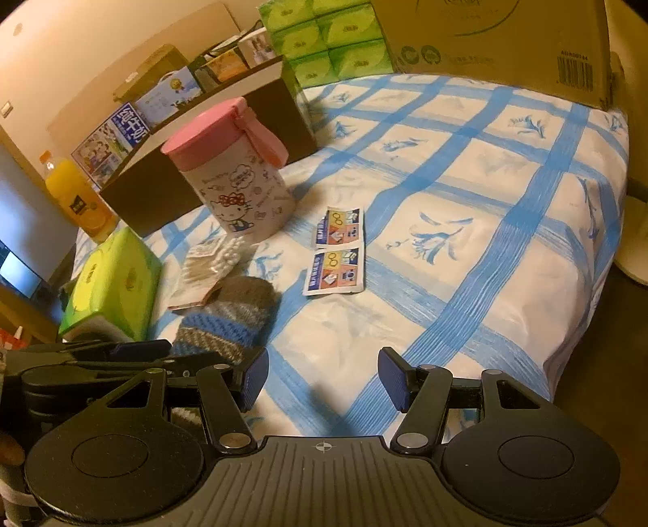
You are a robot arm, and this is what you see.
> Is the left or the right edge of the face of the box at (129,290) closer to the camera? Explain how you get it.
Normal (right, down, forward): x=0.92, y=-0.37, z=-0.13
Result: left
